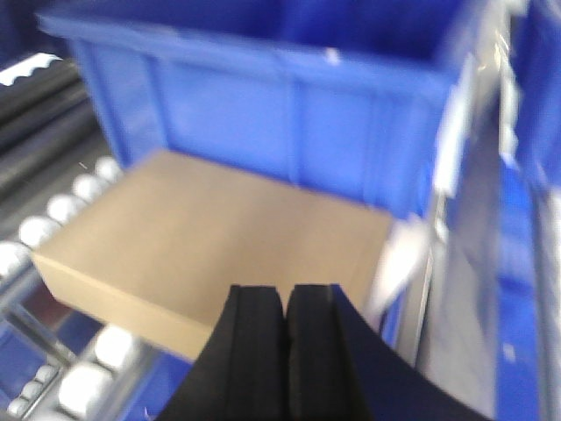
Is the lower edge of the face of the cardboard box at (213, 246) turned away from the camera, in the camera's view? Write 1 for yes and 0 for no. 0
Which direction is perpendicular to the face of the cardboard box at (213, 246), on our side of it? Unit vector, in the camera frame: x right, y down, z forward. x=-0.01, y=-0.75, z=-0.67
